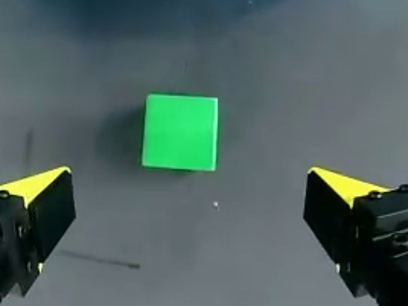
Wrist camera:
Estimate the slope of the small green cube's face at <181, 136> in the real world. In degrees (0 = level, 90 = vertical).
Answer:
3 degrees
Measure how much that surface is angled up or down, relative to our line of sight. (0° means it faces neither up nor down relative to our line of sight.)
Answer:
0 degrees
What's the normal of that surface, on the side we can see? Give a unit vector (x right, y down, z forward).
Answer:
(0.02, 0.05, -1.00)
